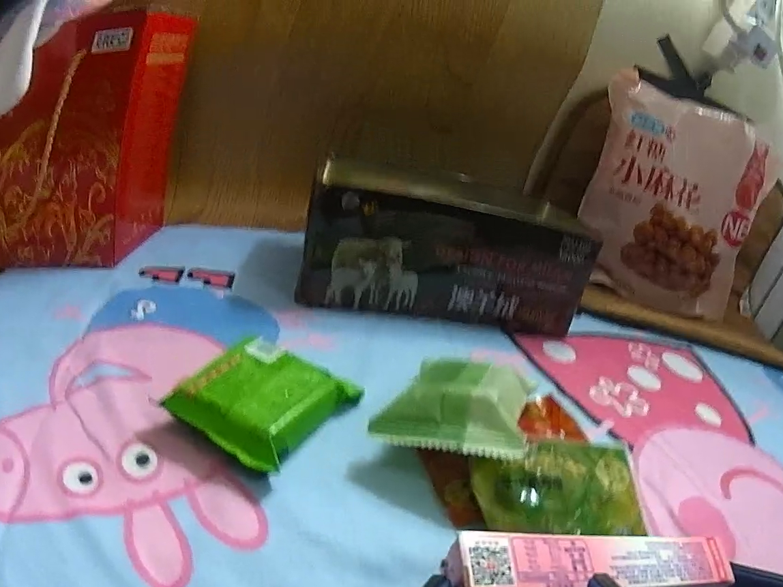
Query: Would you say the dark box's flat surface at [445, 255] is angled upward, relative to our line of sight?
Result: no
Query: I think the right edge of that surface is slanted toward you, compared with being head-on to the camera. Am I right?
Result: no
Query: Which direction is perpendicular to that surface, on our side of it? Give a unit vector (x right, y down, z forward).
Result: [0.11, 0.38, -0.92]
